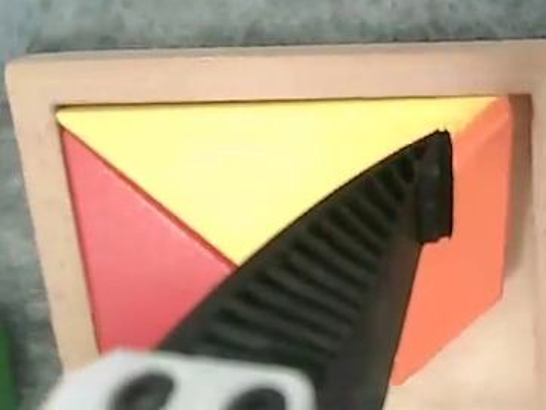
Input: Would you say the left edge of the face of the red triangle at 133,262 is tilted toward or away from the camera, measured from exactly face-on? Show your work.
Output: Normal (right, down, forward): (-0.31, 0.45, -0.84)
Result: Away.
